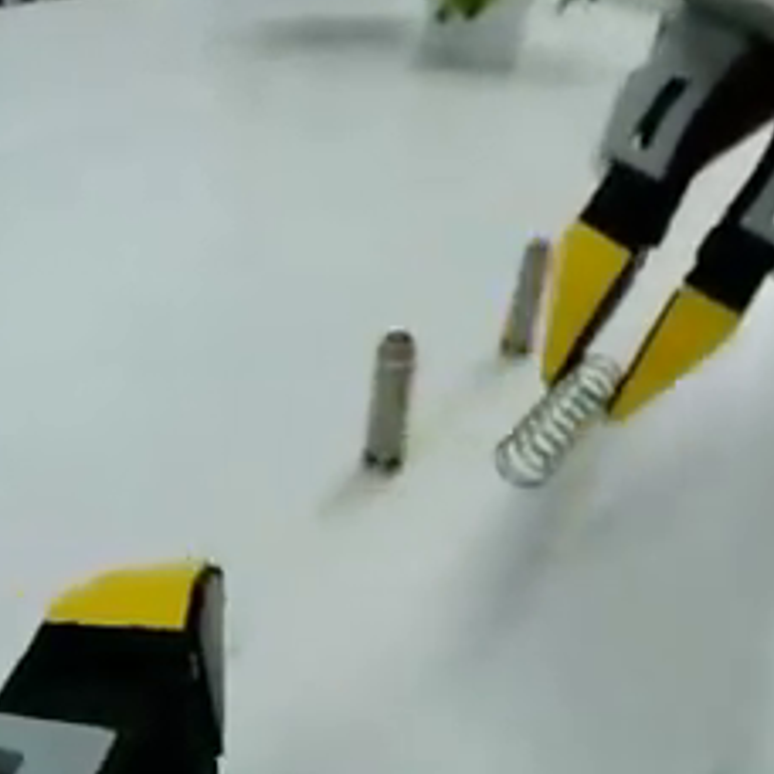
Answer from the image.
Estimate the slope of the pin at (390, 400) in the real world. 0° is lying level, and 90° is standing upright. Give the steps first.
Ends: lower (382, 471); upper (400, 330)
Axis, upper to lower (right, down, forward): (-0.10, 0.78, 0.62)
Up: (0.08, -0.78, -0.62)
Result: 89°.

